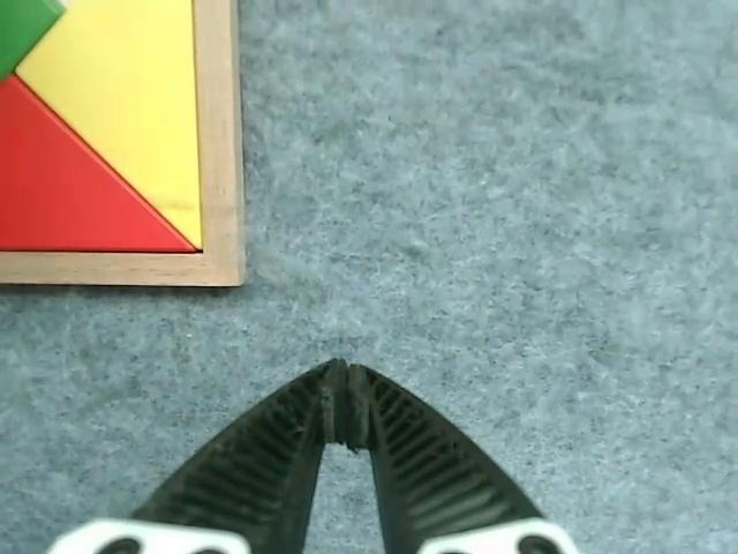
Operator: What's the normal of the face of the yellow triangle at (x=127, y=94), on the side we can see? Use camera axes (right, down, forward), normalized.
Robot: x=0.01, y=0.17, z=-0.99
